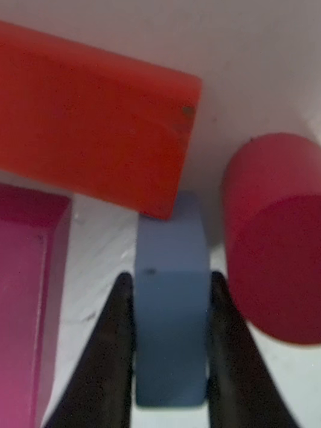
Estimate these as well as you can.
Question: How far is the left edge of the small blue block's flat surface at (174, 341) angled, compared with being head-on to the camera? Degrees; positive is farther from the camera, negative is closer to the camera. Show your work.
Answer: Normal (right, down, forward): (0.00, 0.41, -0.91)
Result: -2

